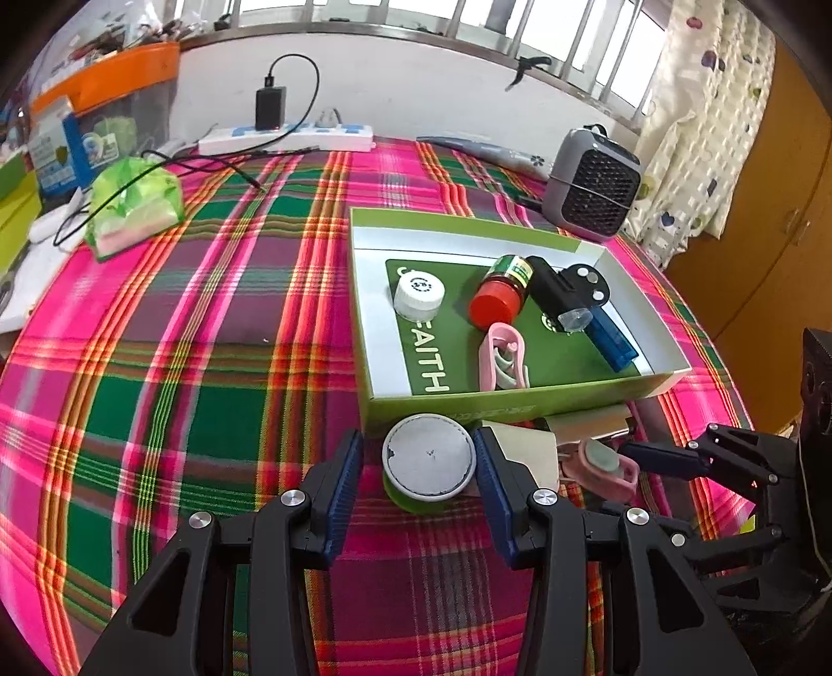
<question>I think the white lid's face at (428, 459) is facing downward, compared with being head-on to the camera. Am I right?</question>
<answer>No.</answer>
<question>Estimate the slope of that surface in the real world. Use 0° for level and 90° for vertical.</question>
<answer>7°.</answer>
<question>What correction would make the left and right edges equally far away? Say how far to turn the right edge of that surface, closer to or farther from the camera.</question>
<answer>Turn it 8° closer to the camera.</answer>
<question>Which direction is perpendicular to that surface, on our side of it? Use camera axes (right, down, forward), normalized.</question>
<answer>[0.09, -0.67, -0.73]</answer>
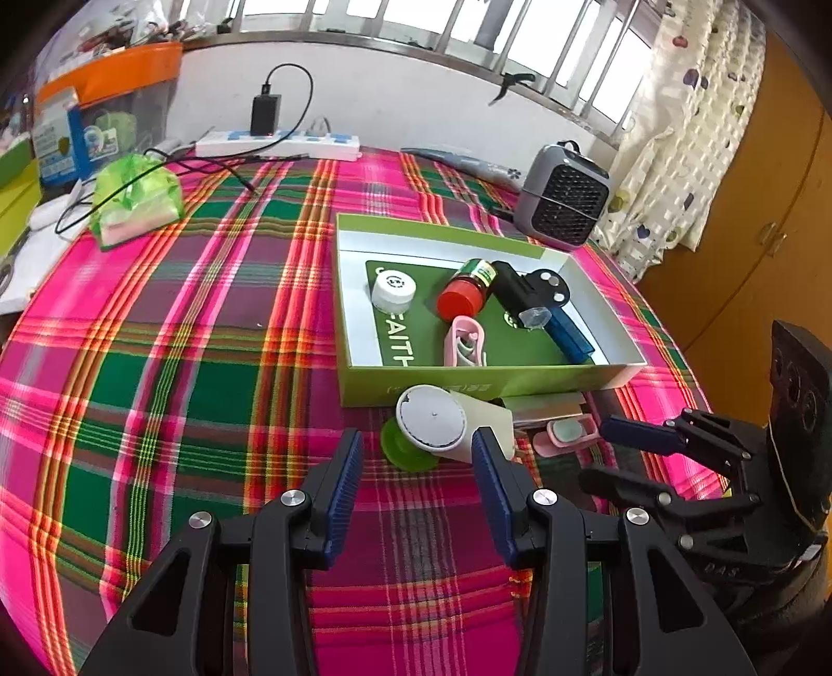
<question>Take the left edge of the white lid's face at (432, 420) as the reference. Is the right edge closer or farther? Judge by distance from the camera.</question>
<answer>Farther.</answer>
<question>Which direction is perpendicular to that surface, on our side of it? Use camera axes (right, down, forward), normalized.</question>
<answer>[0.35, -0.64, -0.68]</answer>
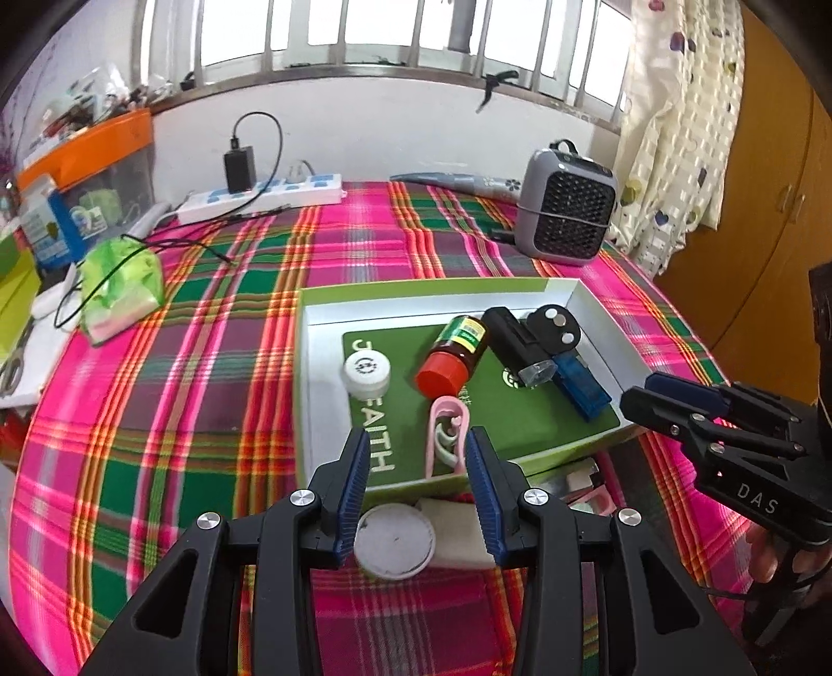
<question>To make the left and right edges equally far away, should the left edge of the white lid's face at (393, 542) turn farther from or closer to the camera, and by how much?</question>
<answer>Turn it 7° farther from the camera.</answer>
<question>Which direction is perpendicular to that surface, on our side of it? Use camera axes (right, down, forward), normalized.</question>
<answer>[0.18, -0.71, -0.68]</answer>
